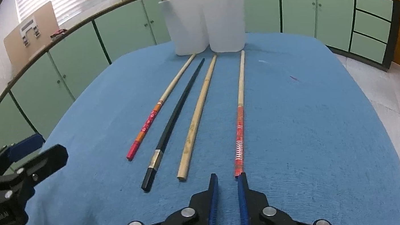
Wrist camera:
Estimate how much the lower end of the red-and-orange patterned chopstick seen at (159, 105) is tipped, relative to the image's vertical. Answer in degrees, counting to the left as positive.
32
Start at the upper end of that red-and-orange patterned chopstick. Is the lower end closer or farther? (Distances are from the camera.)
Closer.
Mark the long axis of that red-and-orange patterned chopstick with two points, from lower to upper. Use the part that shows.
(128, 160) and (194, 53)
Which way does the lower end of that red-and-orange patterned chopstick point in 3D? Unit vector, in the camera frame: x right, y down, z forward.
(-0.26, 0.67, -0.70)
